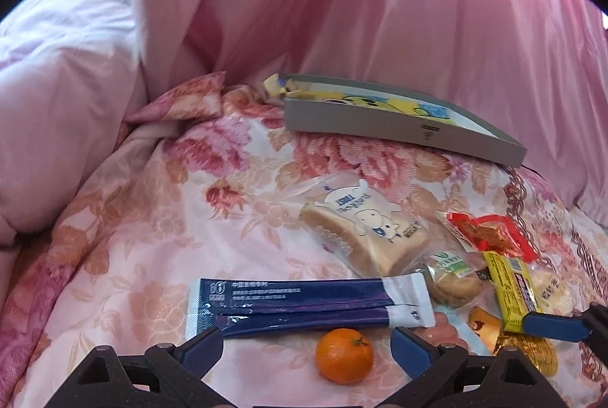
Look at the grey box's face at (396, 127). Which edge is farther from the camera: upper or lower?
the lower edge
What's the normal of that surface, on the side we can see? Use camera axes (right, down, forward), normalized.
x=0.06, y=0.61, z=-0.79
